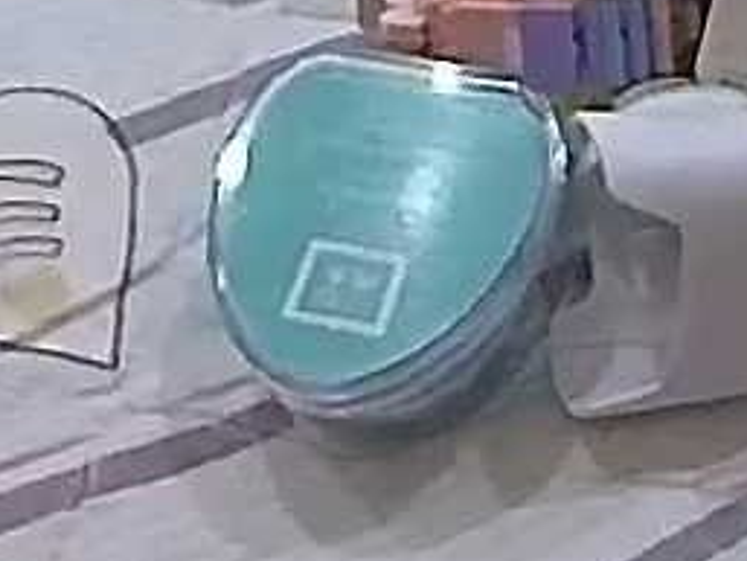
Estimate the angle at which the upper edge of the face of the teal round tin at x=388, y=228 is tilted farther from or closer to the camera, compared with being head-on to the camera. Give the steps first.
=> Normal (right, down, forward): (-0.17, -0.50, -0.85)
Result: 32 degrees farther.
